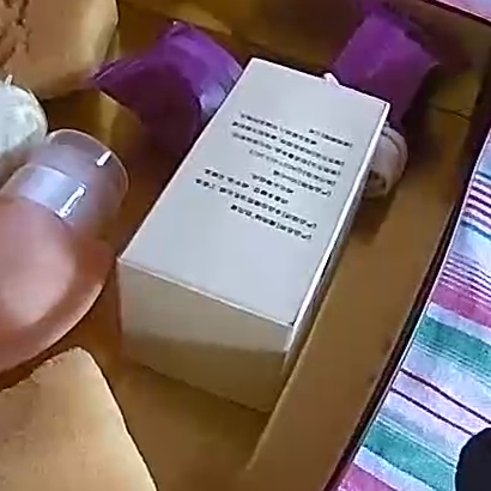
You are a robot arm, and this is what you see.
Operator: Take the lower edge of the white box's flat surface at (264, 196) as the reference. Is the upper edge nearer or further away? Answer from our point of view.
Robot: Further away
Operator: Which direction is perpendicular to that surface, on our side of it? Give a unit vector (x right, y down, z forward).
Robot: [0.11, -0.60, -0.79]
